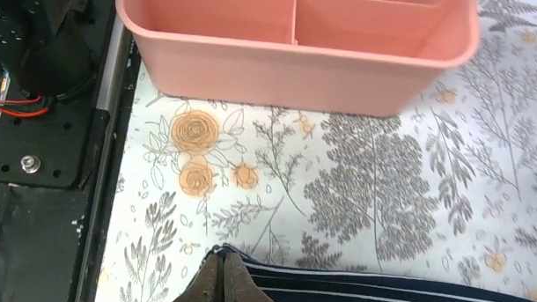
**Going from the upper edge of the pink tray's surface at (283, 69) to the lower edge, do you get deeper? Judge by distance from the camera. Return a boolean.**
True

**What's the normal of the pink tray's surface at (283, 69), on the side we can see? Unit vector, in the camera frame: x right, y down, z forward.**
x=-0.07, y=0.94, z=-0.32

